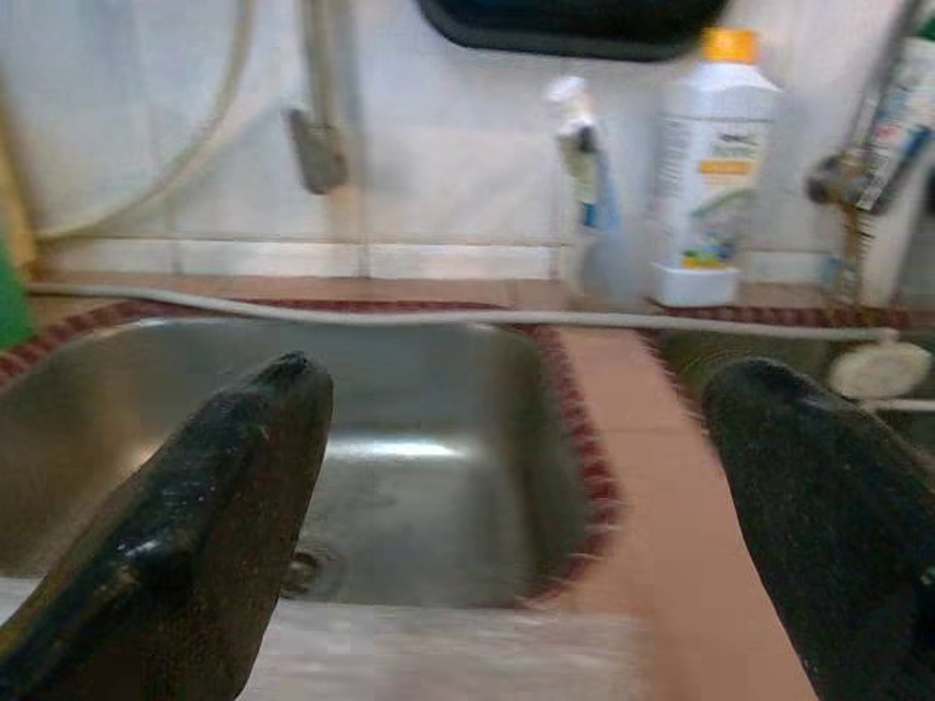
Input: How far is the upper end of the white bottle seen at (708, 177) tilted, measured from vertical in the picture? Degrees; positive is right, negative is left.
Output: 9
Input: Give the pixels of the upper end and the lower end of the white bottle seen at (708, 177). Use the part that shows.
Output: (732, 27) and (688, 308)
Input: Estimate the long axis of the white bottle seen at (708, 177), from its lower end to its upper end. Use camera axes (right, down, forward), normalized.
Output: x=0.02, y=-0.93, z=-0.36
